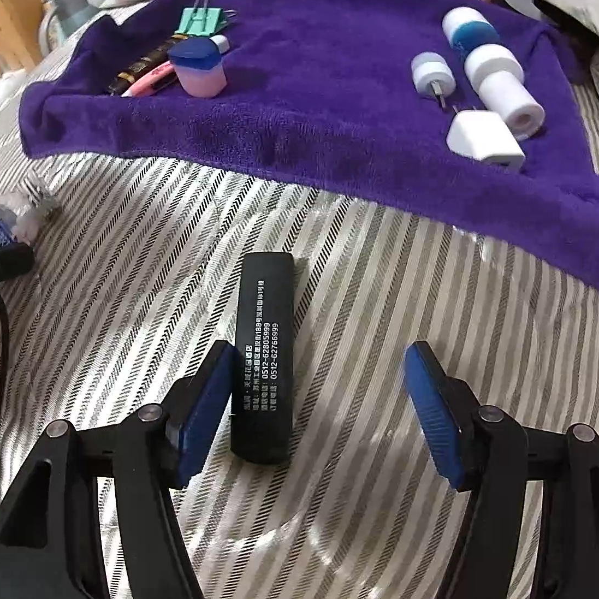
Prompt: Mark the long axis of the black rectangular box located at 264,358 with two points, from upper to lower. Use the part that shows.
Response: 271,251 and 261,464

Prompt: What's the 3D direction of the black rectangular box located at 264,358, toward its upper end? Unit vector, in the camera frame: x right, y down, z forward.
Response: [0.03, -0.94, 0.33]

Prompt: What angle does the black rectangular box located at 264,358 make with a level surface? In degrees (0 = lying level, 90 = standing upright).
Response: 1°

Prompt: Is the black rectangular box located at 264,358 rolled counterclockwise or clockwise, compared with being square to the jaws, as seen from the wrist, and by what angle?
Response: 0°

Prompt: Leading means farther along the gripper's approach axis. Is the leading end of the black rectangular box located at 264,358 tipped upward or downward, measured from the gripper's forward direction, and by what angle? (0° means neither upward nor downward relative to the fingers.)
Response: up by 49°

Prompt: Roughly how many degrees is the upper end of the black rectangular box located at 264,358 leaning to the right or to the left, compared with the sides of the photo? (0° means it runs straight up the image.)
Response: right by 3°

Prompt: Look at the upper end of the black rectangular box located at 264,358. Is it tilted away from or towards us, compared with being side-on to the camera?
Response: away

